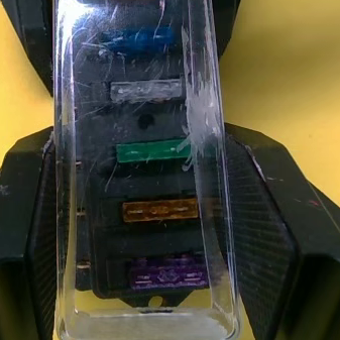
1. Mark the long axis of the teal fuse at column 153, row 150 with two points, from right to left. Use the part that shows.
column 190, row 147 and column 116, row 154
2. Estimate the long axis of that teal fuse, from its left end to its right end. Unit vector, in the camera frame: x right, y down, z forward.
(0.97, -0.11, 0.22)
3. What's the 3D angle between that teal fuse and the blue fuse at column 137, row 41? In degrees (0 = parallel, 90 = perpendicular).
3°
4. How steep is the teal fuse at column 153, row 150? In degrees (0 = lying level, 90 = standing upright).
1°
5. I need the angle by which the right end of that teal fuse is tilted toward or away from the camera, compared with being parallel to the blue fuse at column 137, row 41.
0°
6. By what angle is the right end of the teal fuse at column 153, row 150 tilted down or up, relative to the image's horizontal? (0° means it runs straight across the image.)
5° up
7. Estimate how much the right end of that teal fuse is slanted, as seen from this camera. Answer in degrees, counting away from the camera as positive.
11
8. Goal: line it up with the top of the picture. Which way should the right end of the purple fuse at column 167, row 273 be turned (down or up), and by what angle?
turn it 2° down
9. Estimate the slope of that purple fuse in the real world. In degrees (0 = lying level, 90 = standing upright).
7°
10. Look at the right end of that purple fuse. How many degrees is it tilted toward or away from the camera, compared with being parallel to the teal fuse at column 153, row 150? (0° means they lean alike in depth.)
7° toward
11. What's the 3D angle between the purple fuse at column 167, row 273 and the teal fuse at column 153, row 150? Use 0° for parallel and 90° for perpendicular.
9°
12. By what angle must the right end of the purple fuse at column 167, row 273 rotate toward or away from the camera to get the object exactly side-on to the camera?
turn it 3° toward the camera
